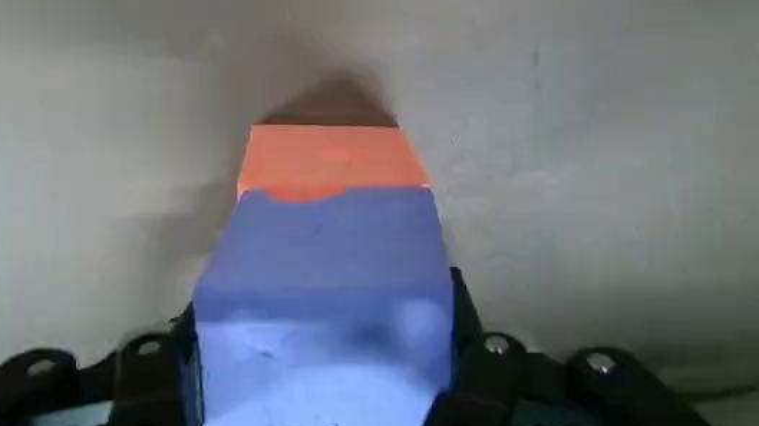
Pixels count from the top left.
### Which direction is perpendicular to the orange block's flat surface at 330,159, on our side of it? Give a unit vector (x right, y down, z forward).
x=0.04, y=-0.91, z=-0.42

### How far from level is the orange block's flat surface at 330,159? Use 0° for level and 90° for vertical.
88°

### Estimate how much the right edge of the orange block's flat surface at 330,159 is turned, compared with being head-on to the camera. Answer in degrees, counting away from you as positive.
3

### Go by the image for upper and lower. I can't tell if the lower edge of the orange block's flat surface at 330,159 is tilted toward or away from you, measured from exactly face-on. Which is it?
toward

